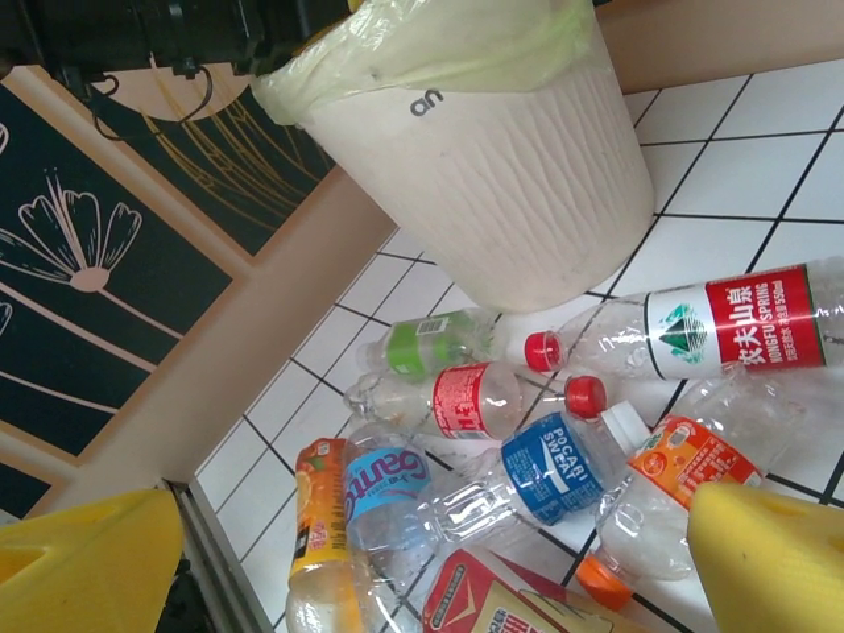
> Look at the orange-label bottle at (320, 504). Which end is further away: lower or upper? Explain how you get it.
Ends: upper (320, 439); lower (320, 573)
Axis, lower to upper (right, down, forward): (-0.15, -0.59, 0.79)
Result: upper
